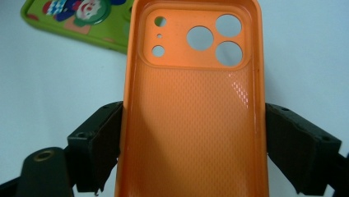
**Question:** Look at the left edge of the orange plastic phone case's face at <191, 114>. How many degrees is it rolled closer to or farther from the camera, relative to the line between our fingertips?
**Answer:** Farther by 2 degrees

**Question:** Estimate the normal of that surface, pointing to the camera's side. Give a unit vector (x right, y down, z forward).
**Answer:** [-0.02, -0.16, -0.99]

